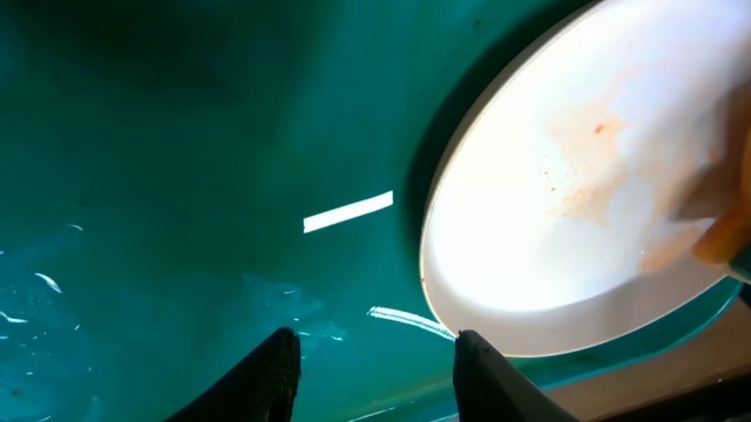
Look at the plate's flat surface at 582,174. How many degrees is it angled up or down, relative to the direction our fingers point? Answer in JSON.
{"direction": "down", "degrees": 9}
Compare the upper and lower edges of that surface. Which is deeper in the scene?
The lower edge.
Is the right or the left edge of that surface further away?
The right edge.
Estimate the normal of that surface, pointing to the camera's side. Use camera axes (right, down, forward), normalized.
(0.19, 0.57, -0.80)
